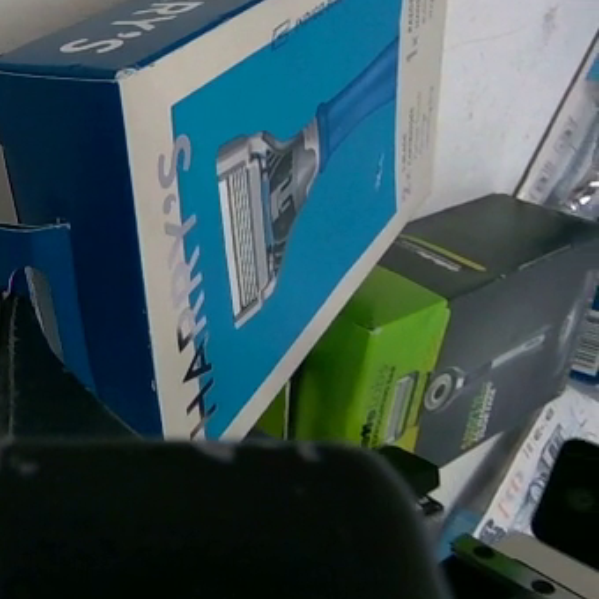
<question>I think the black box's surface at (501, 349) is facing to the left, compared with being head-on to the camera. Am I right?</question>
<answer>no</answer>
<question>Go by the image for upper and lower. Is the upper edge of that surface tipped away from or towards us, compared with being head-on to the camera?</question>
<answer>towards us</answer>
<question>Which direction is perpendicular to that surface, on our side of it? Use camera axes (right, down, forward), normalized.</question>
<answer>[0.75, 0.40, -0.53]</answer>
